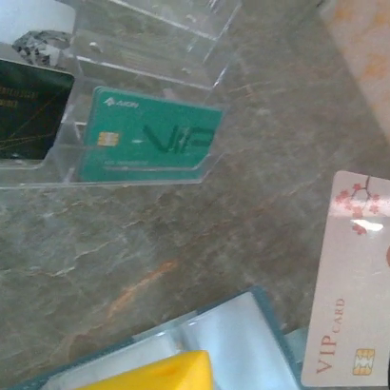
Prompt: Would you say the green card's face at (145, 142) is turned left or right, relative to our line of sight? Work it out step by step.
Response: Normal (right, down, forward): x=0.56, y=0.55, z=-0.61
Result: Right

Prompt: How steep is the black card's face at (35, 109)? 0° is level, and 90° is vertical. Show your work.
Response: Normal (right, down, forward): x=0.49, y=0.68, z=-0.55
Up: x=0.54, y=-0.48, z=-0.69
Result: 72°

